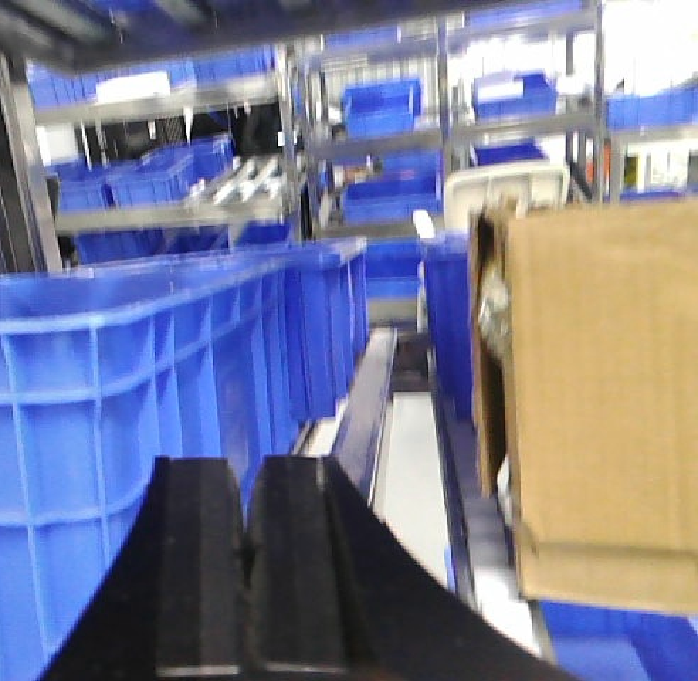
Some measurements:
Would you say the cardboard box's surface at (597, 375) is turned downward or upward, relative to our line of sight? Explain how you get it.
Normal (right, down, forward): [-0.18, 0.14, -0.97]
Result: Down.

